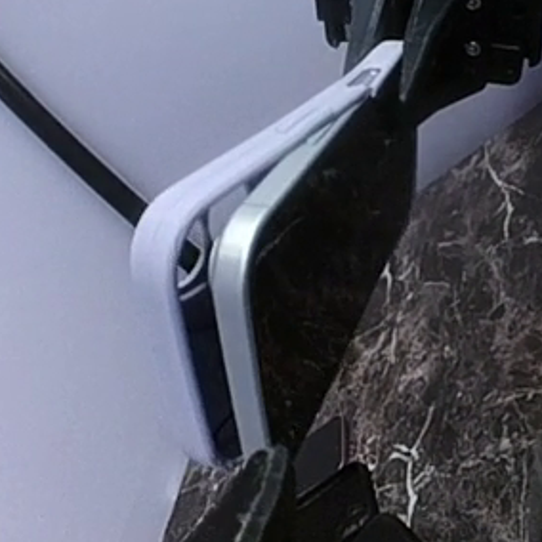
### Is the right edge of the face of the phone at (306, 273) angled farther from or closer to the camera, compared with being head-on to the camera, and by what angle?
Farther from the camera by 64°

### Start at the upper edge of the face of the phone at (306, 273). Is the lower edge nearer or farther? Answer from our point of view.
Farther

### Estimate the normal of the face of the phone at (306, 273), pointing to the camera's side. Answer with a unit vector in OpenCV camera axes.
[0.87, 0.11, -0.48]

